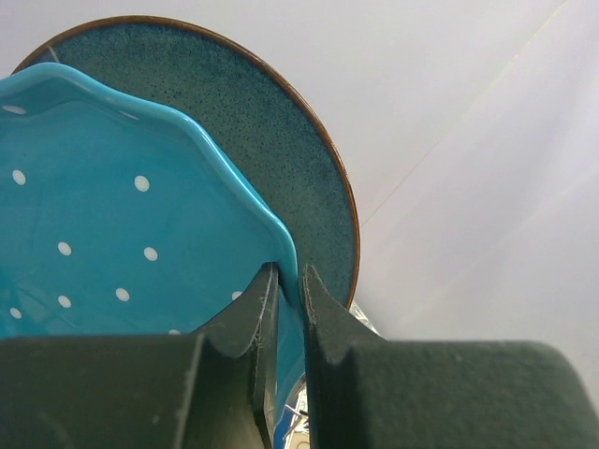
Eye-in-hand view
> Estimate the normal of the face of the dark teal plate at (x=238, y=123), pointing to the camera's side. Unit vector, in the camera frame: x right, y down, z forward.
(-0.17, 0.32, -0.93)
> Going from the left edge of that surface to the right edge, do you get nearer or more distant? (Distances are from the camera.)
Nearer.
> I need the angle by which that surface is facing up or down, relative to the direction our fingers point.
Up by 31 degrees.
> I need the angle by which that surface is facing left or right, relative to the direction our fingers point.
Left by 13 degrees.
